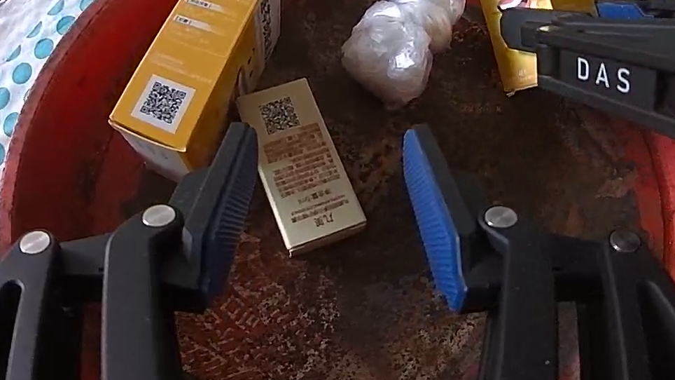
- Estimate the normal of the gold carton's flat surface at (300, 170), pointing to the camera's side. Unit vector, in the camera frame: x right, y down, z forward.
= [0.09, -0.24, -0.97]
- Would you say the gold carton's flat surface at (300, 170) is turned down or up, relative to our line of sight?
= up
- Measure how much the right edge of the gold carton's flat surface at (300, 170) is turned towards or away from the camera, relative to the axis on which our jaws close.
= 3° away from the camera
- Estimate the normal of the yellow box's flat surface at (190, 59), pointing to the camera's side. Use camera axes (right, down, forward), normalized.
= [0.11, -0.25, -0.96]
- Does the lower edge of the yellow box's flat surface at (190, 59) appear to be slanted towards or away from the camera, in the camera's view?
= towards the camera
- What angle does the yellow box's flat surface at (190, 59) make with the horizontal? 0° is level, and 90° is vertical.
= 1°
